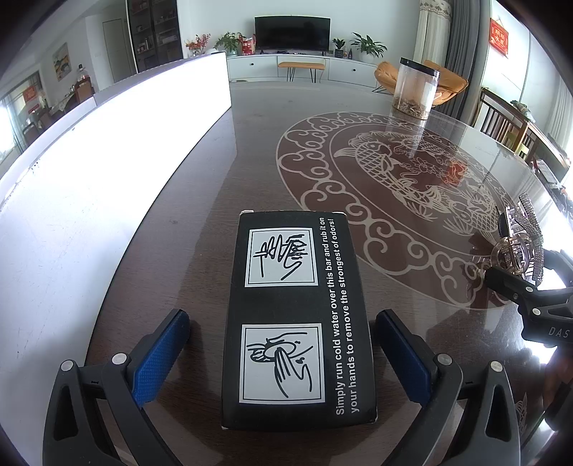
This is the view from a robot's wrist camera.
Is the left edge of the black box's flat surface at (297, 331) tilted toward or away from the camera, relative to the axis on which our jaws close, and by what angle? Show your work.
Normal (right, down, forward): x=0.01, y=-0.64, z=-0.77
Line between the fingertips: x=1.00, y=0.01, z=0.03
Result: Away by 1°
